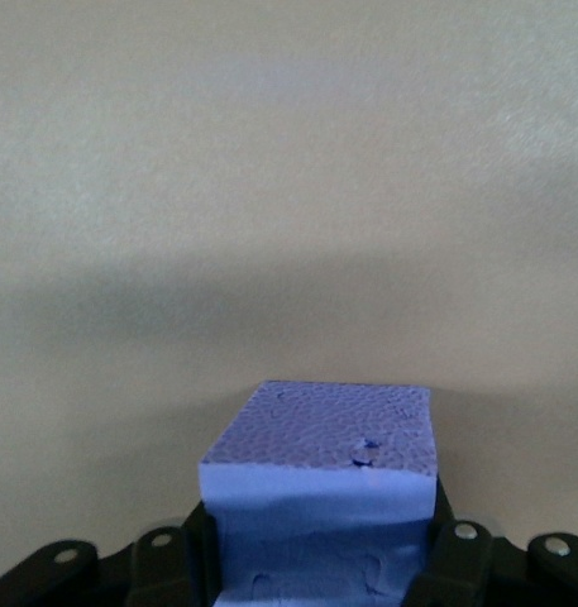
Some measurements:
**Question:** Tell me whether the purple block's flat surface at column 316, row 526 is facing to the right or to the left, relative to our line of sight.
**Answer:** To the left

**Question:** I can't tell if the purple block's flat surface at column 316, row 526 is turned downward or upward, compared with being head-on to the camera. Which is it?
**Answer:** Downward

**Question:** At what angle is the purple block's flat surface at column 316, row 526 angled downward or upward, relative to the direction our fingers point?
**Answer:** Downward by 4 degrees

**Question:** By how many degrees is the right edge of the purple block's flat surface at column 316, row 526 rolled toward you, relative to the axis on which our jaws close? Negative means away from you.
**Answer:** 4

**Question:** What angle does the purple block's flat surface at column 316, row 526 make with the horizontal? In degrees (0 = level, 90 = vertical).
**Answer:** 3 degrees

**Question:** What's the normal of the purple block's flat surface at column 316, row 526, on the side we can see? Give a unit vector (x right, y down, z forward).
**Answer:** (-0.20, 0.17, -0.96)

